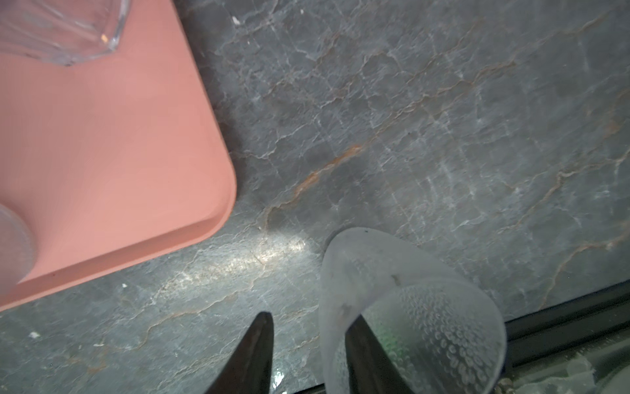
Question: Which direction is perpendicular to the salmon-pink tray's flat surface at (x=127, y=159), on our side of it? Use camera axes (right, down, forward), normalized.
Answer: (0.11, 0.24, -0.97)

